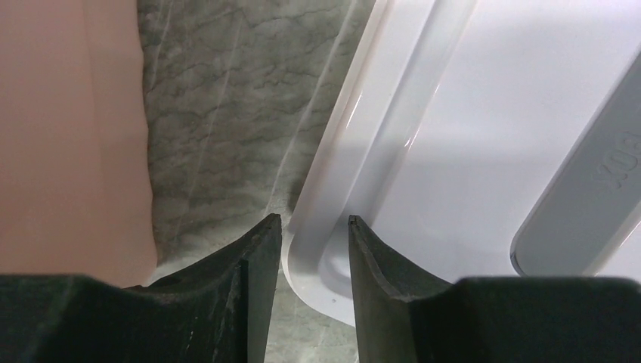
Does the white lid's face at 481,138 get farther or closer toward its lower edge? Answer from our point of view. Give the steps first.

Normal (right, down, forward): [-0.14, 0.28, -0.95]
Result: Farther.

